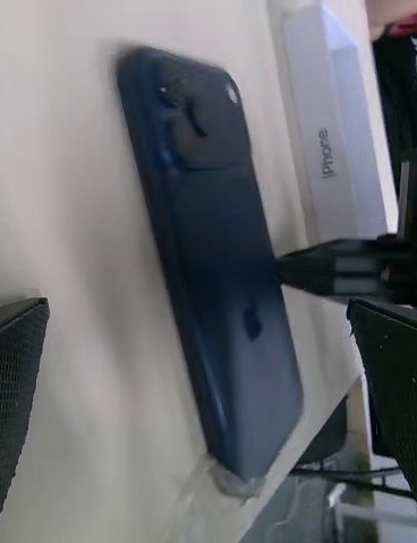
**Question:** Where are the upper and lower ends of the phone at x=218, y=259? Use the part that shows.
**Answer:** x=164, y=40 and x=271, y=477

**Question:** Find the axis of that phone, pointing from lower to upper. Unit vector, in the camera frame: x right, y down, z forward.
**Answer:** x=-0.24, y=-0.95, z=-0.21

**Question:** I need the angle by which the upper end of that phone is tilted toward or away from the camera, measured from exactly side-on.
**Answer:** 13 degrees toward the camera

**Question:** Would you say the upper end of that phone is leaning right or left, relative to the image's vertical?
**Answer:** Left

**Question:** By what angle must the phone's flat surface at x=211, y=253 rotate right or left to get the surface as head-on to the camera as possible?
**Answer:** Turn it 58 degrees left

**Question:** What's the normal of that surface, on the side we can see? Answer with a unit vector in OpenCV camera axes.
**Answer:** x=0.84, y=-0.09, z=-0.53

